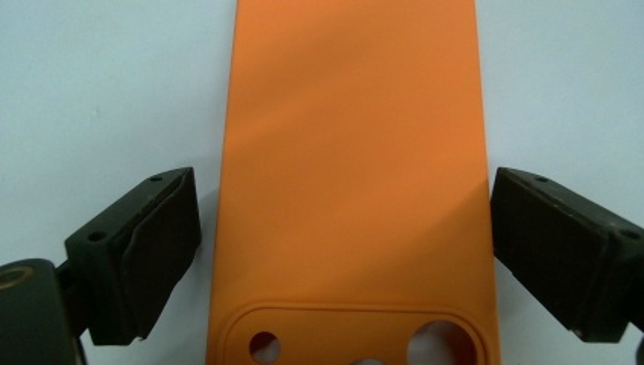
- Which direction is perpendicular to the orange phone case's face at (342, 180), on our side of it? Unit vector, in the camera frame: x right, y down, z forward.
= (-0.03, -0.20, -0.98)
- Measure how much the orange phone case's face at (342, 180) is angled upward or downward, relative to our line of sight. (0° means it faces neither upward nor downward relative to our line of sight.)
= 12 deg up
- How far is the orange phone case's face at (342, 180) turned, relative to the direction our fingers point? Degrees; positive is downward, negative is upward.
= -29
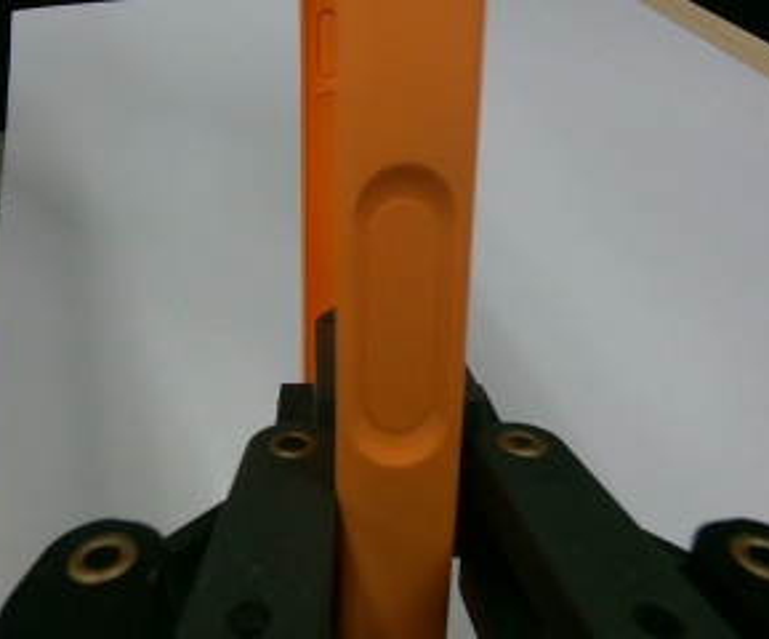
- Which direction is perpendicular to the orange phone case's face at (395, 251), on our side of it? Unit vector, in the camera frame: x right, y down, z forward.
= (0.10, 0.29, -0.95)
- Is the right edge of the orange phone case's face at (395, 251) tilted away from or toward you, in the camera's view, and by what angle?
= 7 deg away
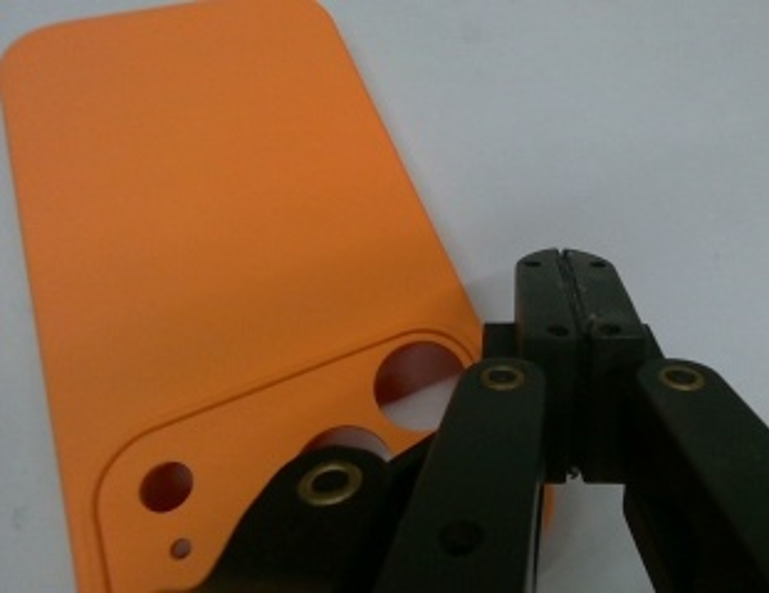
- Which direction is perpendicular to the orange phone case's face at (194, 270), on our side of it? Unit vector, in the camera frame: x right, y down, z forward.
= (-0.08, -0.44, -0.89)
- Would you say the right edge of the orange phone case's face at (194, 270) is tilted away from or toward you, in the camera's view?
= toward
